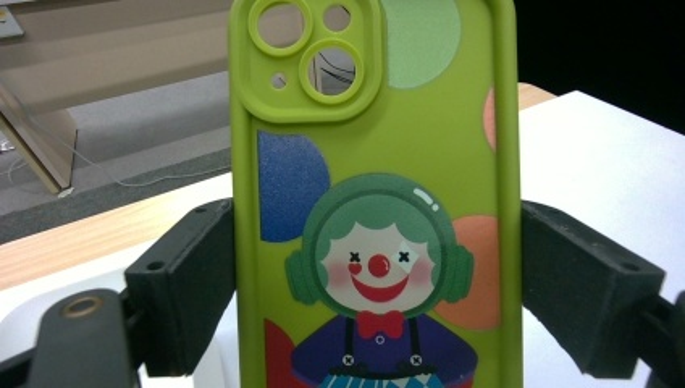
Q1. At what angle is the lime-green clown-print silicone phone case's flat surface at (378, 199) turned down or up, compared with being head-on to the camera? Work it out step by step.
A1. Normal (right, down, forward): [-0.05, 0.01, -1.00]
Result: 1° down.

